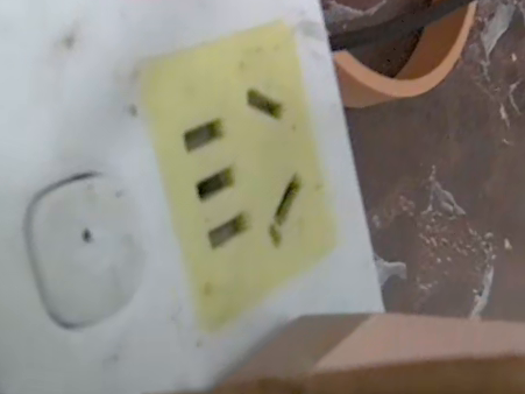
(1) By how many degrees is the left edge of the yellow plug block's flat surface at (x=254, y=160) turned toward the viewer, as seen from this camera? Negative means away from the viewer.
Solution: 51
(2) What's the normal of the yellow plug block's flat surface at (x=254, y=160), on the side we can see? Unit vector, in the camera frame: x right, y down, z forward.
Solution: x=0.78, y=-0.07, z=-0.62
